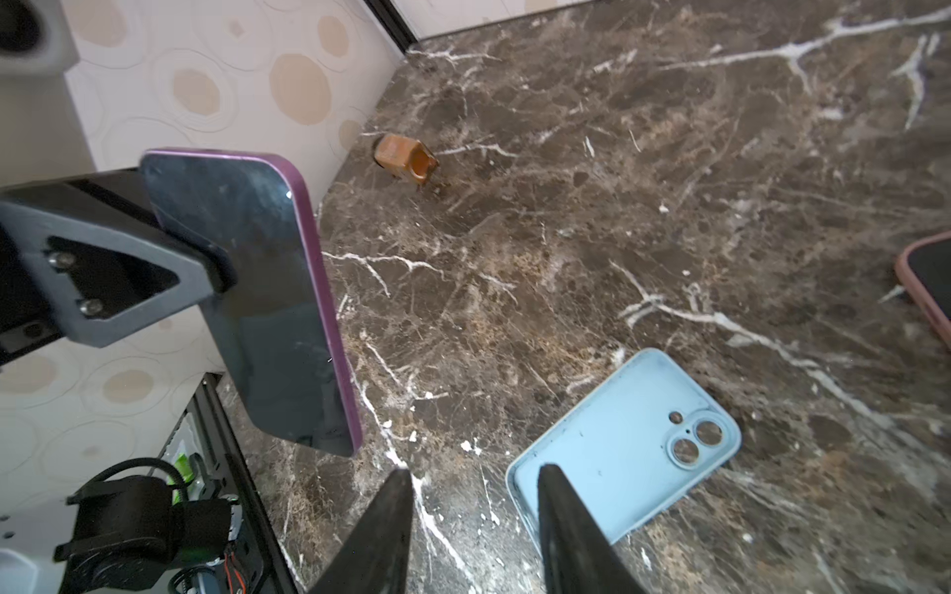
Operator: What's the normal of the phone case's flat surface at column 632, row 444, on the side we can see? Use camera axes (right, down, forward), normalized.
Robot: x=-0.52, y=-0.35, z=-0.78
